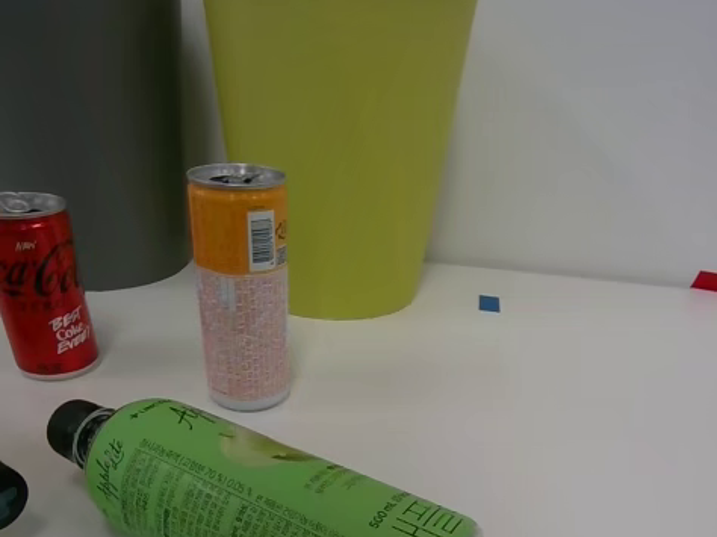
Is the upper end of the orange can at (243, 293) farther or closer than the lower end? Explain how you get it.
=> Ends: upper (230, 163); lower (254, 409)
Axis, lower to upper (right, down, forward): x=0.03, y=-0.94, z=-0.35
Result: Closer.
